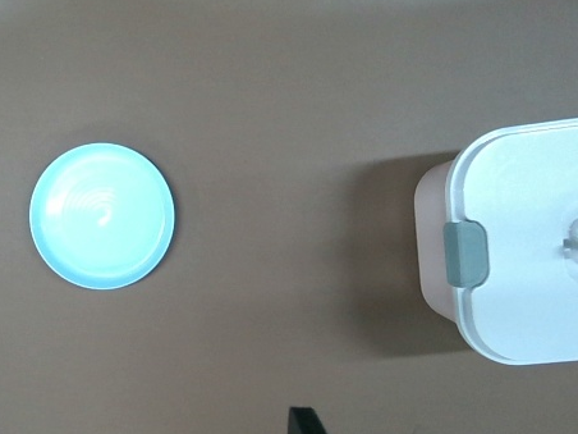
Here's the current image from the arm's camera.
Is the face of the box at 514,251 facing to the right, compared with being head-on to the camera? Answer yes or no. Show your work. Normal (right, down, forward): (0.22, 0.01, -0.98)
Result: Yes
